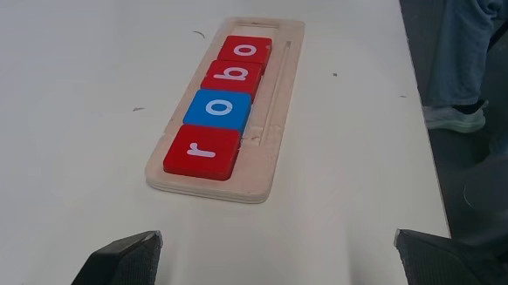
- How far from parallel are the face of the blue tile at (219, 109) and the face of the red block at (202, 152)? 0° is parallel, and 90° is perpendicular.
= 2°
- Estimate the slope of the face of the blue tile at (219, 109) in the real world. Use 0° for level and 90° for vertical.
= 2°
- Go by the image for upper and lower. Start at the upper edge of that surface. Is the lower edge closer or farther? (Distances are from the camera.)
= closer
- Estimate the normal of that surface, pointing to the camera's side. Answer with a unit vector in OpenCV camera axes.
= x=0.03, y=-0.72, z=-0.69
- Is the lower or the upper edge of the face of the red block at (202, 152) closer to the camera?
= the lower edge
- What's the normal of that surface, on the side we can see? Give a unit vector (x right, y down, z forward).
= x=0.01, y=-0.70, z=-0.71
